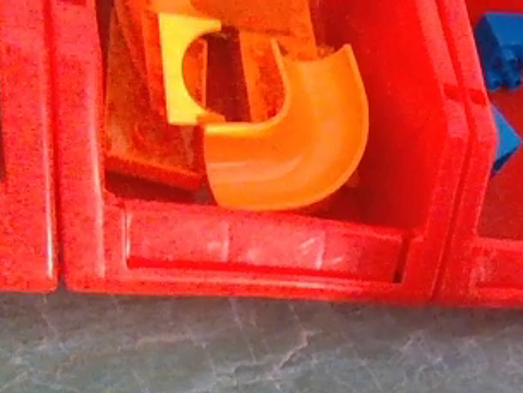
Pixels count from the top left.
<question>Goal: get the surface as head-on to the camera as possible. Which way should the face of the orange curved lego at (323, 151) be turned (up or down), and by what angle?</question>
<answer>turn it down by 31 degrees</answer>
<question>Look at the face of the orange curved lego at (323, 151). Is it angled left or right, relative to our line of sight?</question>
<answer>right</answer>
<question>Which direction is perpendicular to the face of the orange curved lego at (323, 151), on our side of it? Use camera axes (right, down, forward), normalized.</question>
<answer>[0.11, -0.46, -0.88]</answer>
